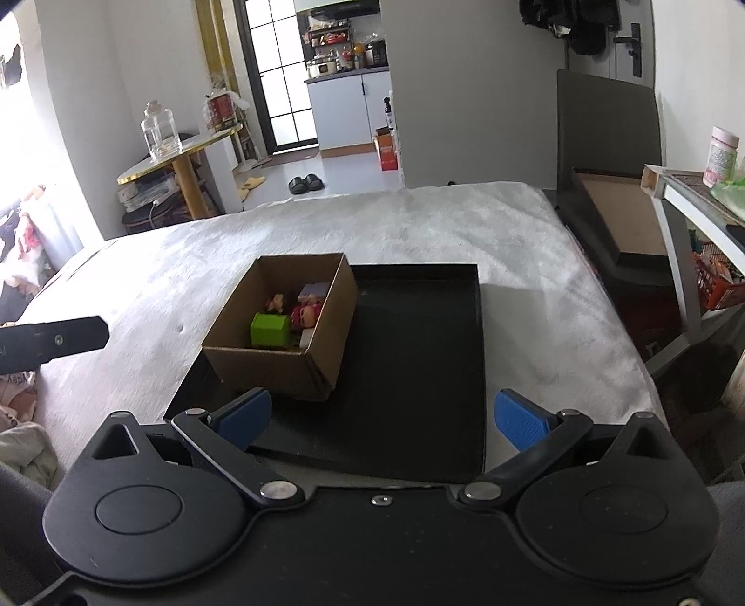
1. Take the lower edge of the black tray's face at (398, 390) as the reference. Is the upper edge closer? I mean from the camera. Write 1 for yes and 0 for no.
0
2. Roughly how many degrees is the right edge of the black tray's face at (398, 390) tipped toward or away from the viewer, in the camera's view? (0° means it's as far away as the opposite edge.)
Toward by 8°.
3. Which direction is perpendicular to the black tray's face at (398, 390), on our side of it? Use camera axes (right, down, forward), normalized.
(-0.16, -0.76, -0.63)
